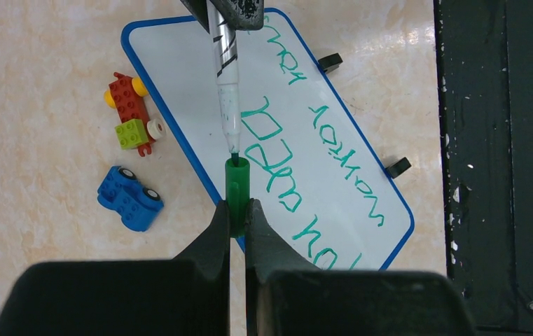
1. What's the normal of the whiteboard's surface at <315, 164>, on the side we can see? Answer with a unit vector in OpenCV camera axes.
[0.55, -0.36, -0.75]
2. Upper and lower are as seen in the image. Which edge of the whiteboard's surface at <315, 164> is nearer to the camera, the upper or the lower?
lower
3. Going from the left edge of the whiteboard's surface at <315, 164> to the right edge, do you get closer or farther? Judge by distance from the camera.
farther
